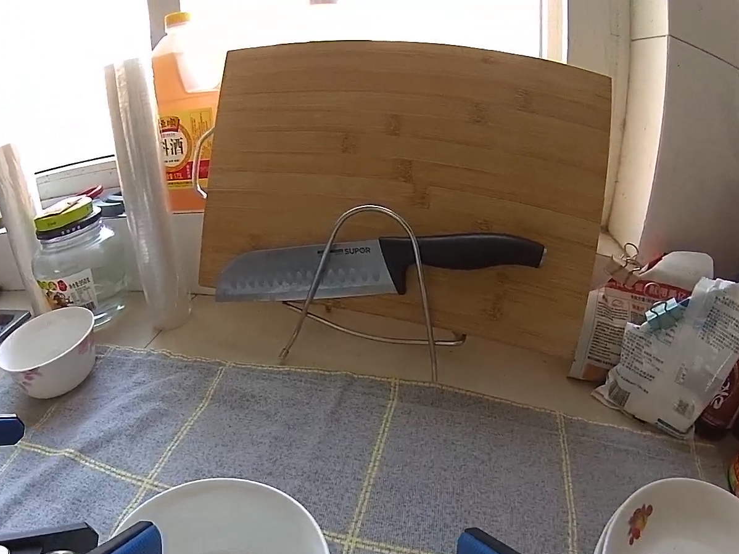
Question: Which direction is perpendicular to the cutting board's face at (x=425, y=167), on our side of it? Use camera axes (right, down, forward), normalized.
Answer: [-0.26, 0.02, -0.97]

